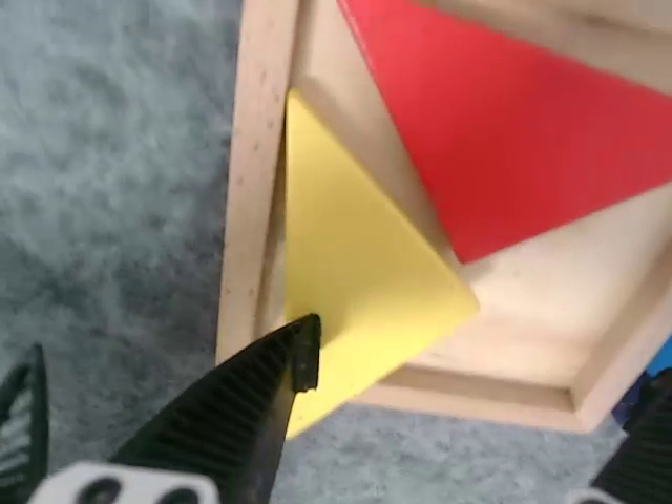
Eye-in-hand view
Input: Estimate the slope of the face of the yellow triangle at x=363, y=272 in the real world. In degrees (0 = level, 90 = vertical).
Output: 6°
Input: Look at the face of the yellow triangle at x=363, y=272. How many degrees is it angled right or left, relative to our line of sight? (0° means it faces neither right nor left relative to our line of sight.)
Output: 5° left
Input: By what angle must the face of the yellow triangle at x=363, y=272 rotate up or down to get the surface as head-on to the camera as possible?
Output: turn it 32° up
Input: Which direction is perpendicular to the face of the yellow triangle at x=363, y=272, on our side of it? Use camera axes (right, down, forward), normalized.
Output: (-0.12, 0.50, -0.86)
